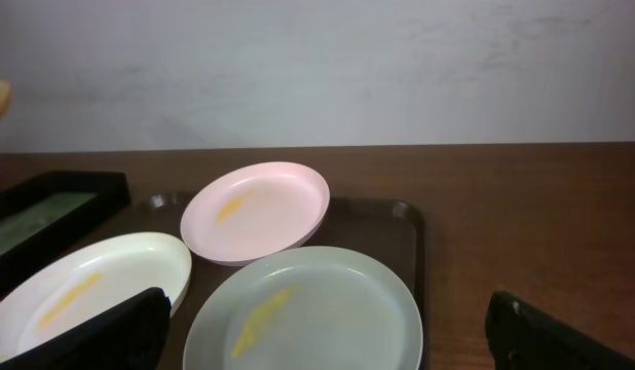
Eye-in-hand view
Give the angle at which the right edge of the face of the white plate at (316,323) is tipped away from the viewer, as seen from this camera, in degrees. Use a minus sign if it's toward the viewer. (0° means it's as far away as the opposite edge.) -10
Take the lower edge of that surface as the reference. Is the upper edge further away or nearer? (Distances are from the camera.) further away
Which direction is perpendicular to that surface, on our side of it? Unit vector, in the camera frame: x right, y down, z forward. [-0.13, -0.84, -0.52]
